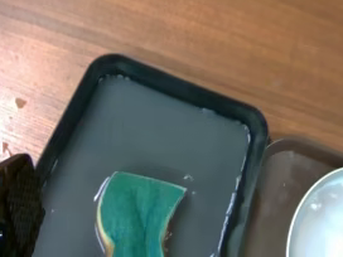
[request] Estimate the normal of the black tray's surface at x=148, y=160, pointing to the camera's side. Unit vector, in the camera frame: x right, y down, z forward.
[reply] x=0.12, y=-0.25, z=-0.96
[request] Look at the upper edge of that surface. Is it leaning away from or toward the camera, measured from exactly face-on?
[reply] away from the camera
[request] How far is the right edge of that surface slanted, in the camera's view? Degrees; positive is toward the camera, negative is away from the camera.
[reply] -4
